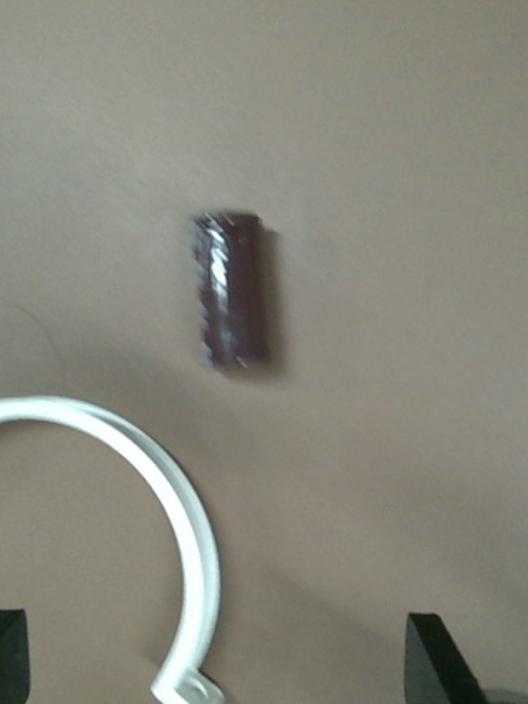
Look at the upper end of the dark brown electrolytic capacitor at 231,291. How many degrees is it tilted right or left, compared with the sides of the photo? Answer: Left by 6 degrees.
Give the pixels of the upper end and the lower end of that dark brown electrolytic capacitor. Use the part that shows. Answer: 223,211 and 239,367
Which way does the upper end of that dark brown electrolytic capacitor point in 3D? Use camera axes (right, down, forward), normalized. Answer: (-0.11, -0.99, 0.05)
